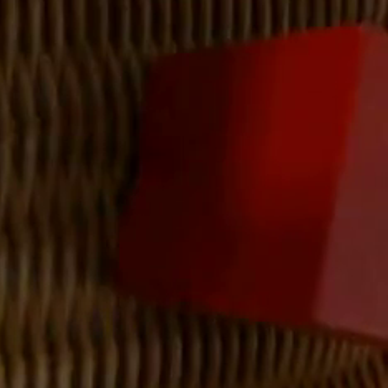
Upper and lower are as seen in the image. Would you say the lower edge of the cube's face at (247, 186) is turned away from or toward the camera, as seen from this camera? Toward
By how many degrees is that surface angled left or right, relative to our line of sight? Left by 40 degrees
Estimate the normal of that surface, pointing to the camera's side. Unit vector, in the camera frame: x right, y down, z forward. [-0.67, -0.20, -0.72]
